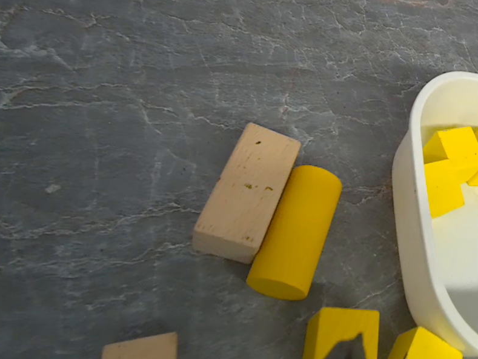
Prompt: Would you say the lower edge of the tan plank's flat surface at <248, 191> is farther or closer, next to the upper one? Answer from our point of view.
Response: Closer

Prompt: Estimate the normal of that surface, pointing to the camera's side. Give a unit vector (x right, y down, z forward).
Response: (0.06, -0.40, -0.92)

